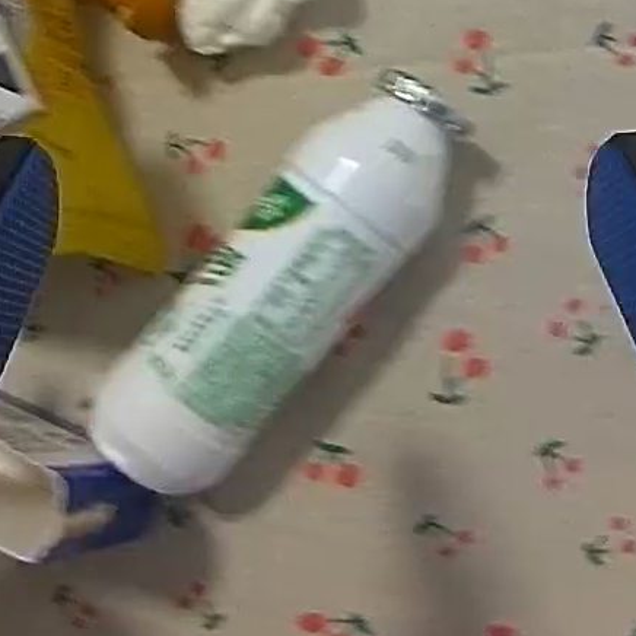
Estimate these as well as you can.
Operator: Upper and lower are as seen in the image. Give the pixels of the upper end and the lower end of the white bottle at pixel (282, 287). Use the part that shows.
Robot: (438, 96) and (120, 469)
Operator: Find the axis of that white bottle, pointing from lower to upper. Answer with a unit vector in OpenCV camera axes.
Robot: x=0.63, y=-0.77, z=-0.08
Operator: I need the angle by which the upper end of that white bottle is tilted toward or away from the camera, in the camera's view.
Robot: toward the camera by 5°
